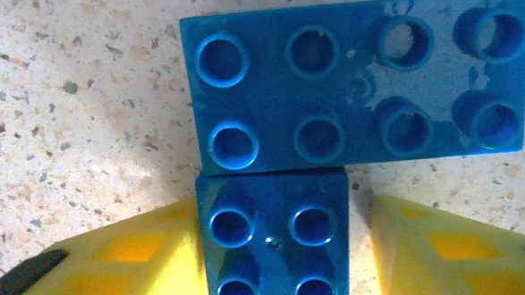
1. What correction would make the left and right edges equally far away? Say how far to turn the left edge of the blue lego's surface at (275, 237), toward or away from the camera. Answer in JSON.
{"turn": "toward", "degrees": 2}
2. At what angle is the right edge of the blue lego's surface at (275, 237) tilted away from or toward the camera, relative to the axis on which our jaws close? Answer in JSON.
{"direction": "away", "degrees": 1}
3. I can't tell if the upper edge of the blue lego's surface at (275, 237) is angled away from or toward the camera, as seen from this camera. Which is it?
toward
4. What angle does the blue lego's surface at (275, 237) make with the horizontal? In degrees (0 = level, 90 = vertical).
4°
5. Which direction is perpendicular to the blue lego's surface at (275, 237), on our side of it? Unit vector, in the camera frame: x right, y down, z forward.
(-0.06, 0.35, -0.93)
